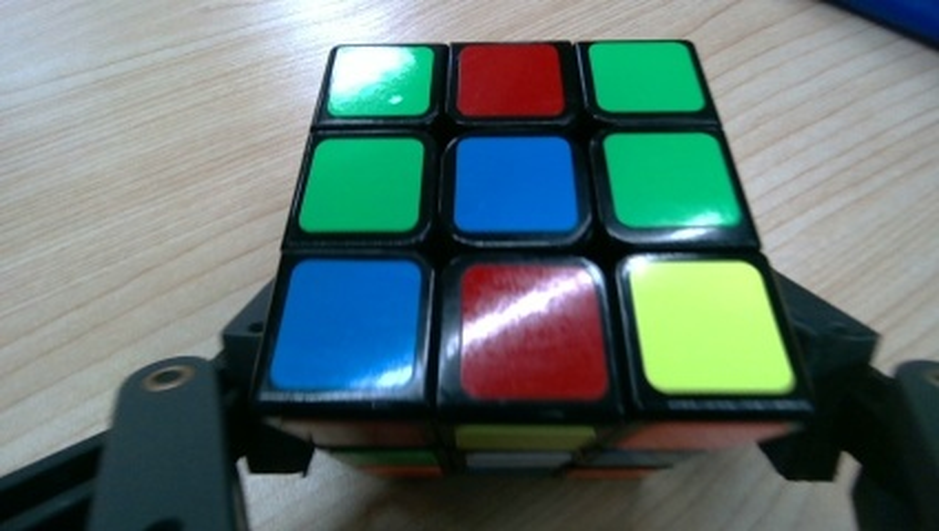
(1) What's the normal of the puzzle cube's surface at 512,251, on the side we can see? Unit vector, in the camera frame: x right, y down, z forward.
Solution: [-0.05, -0.50, -0.86]
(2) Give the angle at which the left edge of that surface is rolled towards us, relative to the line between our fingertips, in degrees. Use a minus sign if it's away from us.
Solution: -3
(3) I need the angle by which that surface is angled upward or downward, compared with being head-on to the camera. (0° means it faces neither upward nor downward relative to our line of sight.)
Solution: 32° up
